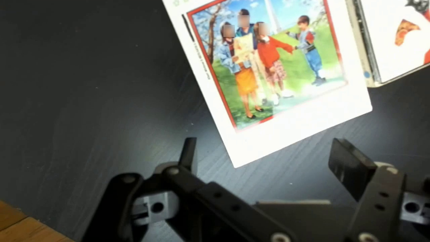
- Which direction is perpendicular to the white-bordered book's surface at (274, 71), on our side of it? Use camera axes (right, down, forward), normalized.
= x=0.10, y=0.21, z=-0.97
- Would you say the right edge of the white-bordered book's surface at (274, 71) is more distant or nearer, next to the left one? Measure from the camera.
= more distant
